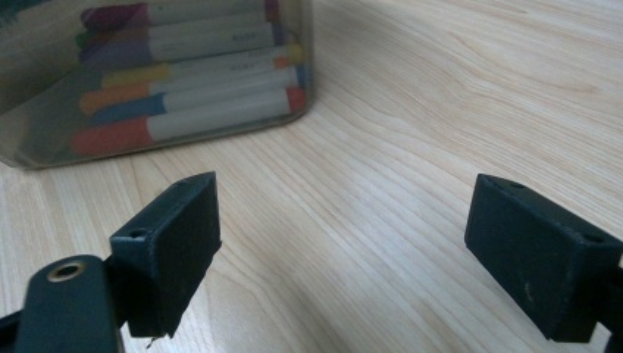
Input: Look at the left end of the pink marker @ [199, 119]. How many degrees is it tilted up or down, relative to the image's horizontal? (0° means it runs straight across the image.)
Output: 13° down
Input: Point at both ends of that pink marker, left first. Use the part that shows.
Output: [72, 148] and [305, 96]
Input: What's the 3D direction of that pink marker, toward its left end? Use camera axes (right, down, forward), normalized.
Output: (-0.98, 0.22, -0.01)
